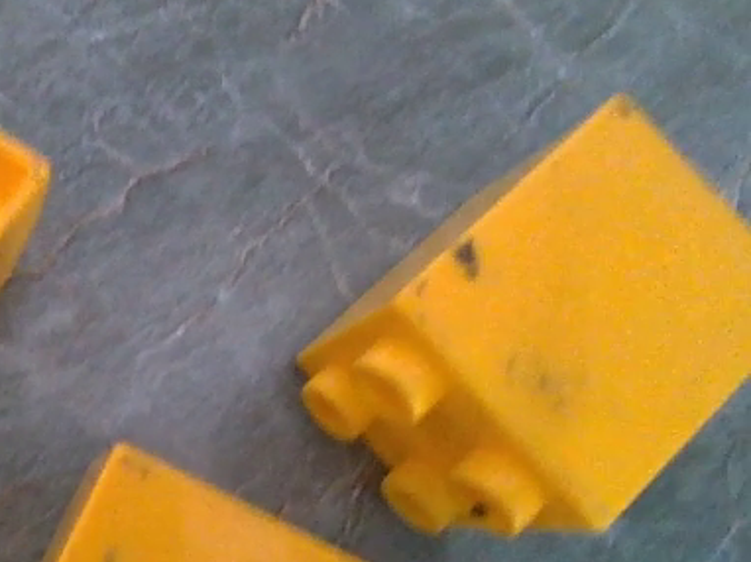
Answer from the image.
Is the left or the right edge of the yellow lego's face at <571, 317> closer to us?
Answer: left
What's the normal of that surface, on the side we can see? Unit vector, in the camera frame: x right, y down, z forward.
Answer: (0.41, -0.28, -0.87)
